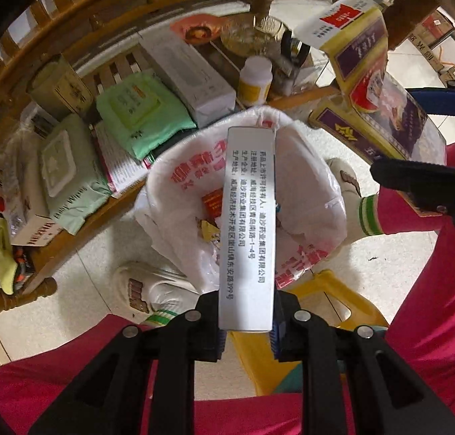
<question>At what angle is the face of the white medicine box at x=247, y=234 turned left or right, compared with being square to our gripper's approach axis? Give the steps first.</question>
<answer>Normal (right, down, forward): [-0.09, -0.21, -0.97]
Fingers: [0.08, -0.23, 0.97]
Result: 0 degrees.</answer>
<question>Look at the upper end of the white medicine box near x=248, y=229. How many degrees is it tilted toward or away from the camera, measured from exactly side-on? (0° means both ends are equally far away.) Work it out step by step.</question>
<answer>Ends: upper x=251, y=126; lower x=244, y=332
Axis, lower to upper (right, down, forward): [0.05, -0.98, 0.20]
Result: 11 degrees away.</answer>
